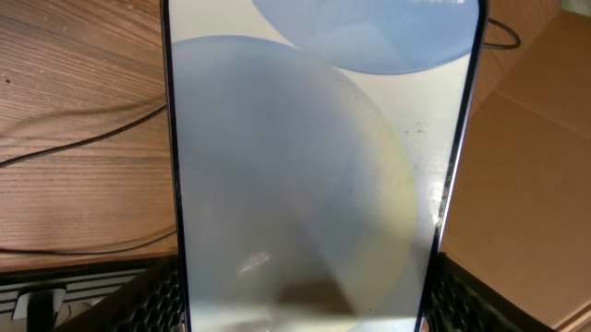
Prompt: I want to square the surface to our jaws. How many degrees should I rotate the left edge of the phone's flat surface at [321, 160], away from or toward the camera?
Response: turn it 3 deg away from the camera

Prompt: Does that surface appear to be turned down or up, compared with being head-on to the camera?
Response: down

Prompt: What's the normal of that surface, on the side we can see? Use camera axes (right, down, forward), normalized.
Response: (0.04, 0.31, -0.95)

